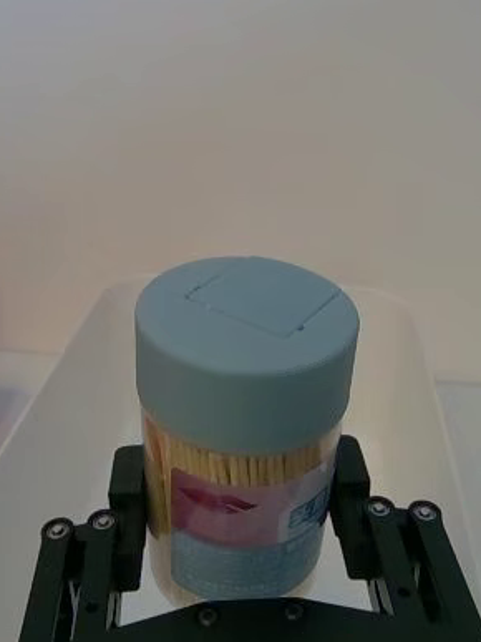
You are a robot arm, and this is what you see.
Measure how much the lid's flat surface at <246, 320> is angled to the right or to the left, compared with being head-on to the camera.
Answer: 6° to the right.
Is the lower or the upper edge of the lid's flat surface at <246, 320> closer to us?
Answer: The lower edge.
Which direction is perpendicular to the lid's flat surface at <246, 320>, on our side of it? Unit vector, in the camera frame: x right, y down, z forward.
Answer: x=0.05, y=-0.84, z=-0.55
